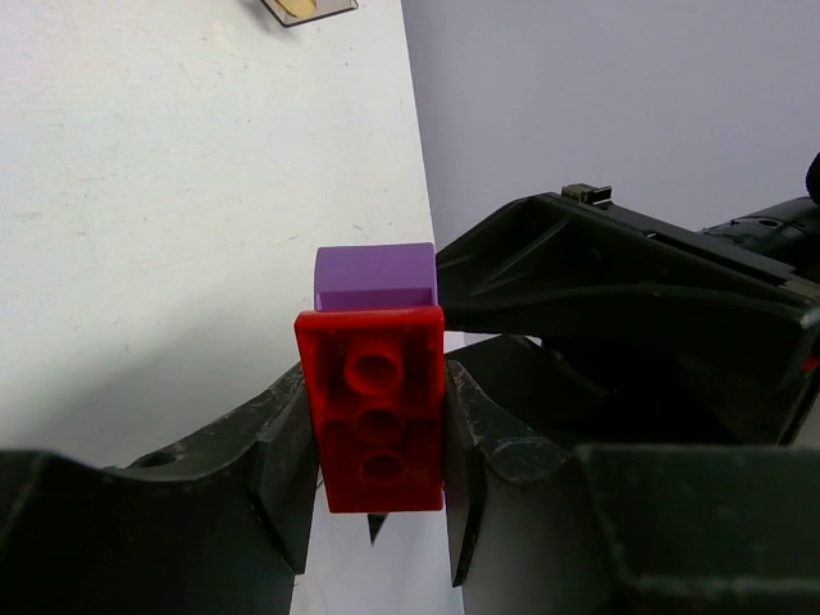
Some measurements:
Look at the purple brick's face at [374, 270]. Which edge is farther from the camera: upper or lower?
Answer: Upper.
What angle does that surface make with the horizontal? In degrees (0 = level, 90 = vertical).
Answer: 70 deg.
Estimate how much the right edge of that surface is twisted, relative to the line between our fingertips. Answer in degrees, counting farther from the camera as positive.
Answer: 0
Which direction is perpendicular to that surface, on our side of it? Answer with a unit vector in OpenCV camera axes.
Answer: x=0.01, y=-0.50, z=-0.87
